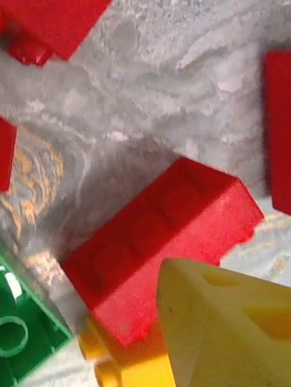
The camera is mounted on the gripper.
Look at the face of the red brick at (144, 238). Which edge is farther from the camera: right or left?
Left.
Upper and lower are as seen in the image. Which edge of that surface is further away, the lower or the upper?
Upper.
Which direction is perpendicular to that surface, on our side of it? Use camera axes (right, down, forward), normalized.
(-0.48, -0.68, -0.55)
